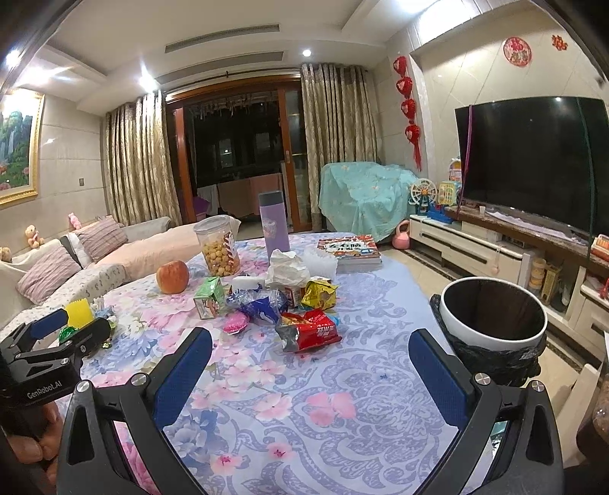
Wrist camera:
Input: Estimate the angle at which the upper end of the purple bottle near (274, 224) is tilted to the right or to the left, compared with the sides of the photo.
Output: To the left by 9 deg.
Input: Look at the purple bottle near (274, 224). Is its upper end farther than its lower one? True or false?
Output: False.
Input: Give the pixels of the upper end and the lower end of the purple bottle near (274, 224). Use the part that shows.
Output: (269, 191) and (279, 256)
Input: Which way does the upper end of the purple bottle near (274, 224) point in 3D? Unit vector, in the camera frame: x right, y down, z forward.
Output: x=-0.12, y=-0.95, z=-0.28
